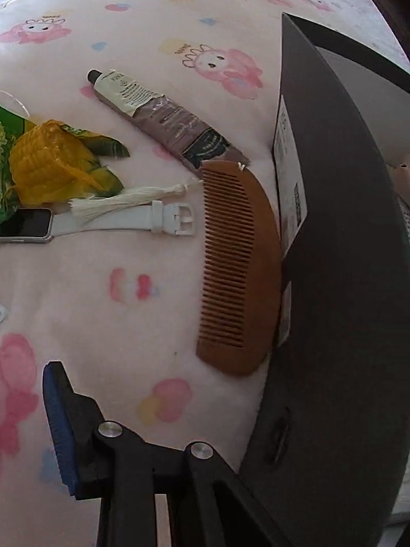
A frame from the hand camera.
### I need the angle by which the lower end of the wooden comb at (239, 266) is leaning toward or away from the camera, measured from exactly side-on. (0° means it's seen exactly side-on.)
Toward the camera by 25 deg

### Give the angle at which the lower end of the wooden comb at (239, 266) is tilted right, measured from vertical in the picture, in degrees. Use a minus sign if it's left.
0

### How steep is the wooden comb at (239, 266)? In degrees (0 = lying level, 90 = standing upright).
2 deg

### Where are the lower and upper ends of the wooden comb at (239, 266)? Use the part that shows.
(230, 374) and (229, 159)

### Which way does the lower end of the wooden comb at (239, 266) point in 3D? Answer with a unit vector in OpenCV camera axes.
(-0.05, 0.93, -0.36)

